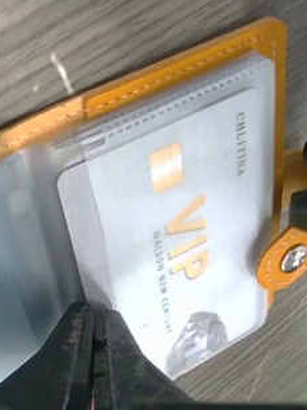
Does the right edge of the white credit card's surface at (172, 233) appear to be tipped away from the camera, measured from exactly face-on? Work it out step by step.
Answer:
Normal (right, down, forward): [0.52, 0.44, -0.73]
Result: yes
